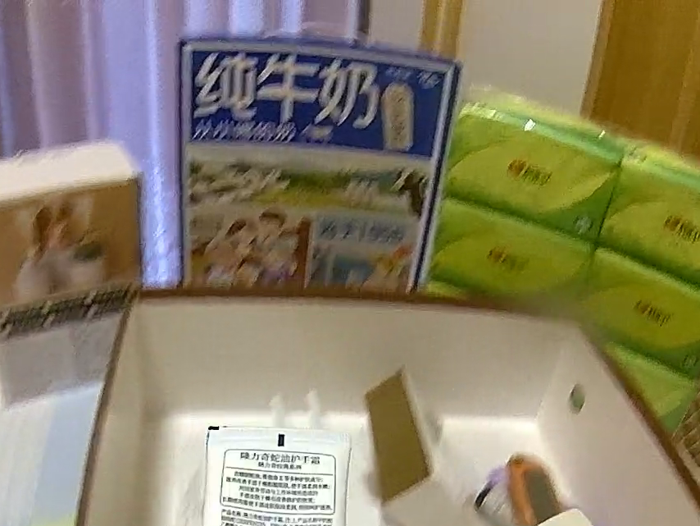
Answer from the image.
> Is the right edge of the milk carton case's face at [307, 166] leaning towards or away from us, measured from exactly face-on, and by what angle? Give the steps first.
Normal (right, down, forward): (0.13, 0.42, -0.90)
Result: away by 4 degrees
